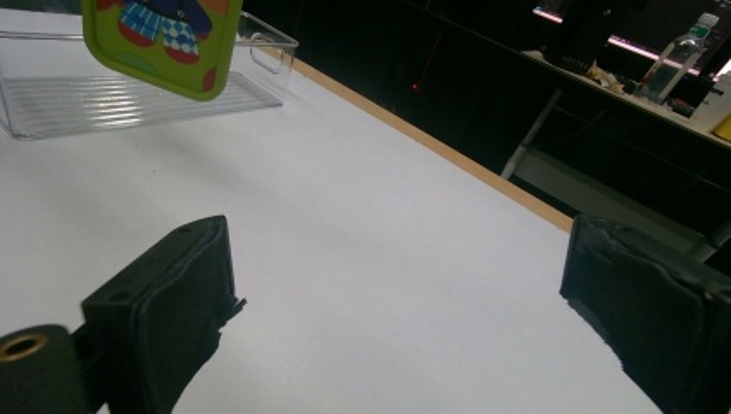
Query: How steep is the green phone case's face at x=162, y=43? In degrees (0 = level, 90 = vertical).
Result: 89°
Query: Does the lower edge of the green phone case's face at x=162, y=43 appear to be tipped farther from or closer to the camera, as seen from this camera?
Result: farther from the camera
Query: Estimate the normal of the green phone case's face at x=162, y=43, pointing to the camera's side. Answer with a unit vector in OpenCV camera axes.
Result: x=0.00, y=0.60, z=-0.80
